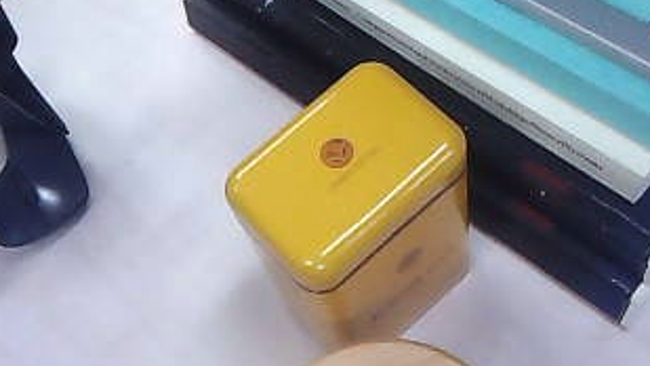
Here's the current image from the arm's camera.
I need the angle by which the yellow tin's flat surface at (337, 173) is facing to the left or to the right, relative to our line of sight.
8° to the left
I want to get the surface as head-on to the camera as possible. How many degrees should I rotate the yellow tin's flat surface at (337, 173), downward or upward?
turn it 25° downward
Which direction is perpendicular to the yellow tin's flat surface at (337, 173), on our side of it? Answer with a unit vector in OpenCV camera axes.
[-0.14, -0.41, -0.90]
